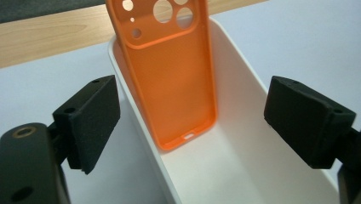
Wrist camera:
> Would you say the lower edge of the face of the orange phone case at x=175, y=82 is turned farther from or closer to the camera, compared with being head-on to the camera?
farther
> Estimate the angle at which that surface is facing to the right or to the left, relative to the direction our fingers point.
26° right
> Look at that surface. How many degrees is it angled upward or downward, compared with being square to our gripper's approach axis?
9° down
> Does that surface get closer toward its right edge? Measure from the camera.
no
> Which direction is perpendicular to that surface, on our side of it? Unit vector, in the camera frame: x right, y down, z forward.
[0.44, 0.40, -0.81]
